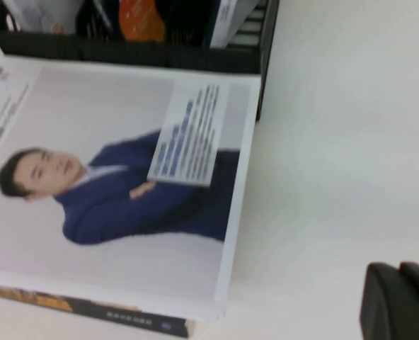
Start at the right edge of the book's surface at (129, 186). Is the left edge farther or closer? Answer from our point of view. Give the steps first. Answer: Normal (right, down, forward): (-0.08, -0.57, -0.82)
Result: Farther.
